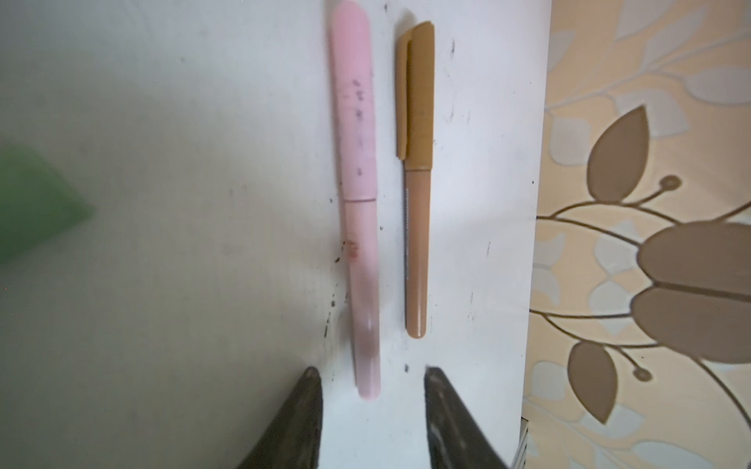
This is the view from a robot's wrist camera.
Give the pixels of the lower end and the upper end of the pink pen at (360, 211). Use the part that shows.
(370, 399) and (348, 1)

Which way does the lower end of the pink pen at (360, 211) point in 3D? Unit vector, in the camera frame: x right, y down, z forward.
[0.05, 0.98, 0.21]

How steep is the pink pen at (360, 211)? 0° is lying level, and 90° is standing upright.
0 degrees

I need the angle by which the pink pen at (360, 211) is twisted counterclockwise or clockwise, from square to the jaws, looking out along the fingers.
3 degrees counterclockwise

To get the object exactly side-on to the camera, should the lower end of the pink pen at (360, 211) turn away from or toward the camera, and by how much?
turn it 11 degrees toward the camera

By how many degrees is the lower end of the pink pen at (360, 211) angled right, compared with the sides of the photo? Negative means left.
3

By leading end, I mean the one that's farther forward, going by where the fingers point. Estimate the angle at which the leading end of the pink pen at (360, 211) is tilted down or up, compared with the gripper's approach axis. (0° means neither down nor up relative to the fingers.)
75 degrees up

